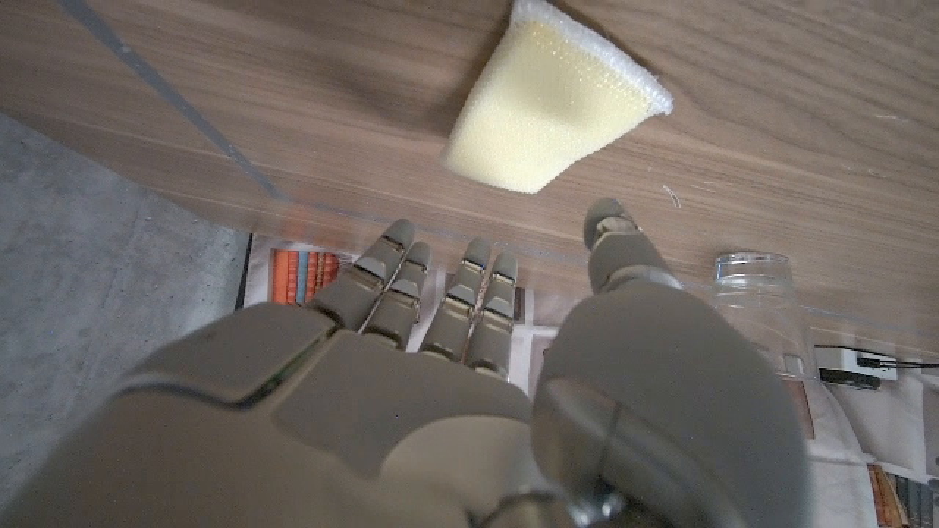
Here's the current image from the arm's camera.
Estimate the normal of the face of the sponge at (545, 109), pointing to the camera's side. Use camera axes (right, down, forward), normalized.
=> x=-0.24, y=0.91, z=-0.34
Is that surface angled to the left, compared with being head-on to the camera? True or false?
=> true
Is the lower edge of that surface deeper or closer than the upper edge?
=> deeper
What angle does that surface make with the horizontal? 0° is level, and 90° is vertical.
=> 9 degrees
